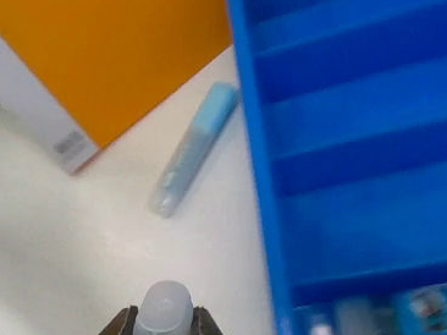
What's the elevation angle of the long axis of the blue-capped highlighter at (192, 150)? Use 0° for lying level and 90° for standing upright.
2°
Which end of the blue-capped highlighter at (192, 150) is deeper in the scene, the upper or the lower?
the upper end
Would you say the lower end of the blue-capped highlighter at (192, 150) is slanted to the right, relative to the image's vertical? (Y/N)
N
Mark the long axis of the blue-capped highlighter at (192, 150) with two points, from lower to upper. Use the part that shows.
(157, 213) and (230, 85)
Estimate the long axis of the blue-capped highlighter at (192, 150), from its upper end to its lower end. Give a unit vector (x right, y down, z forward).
(-0.48, 0.85, -0.23)
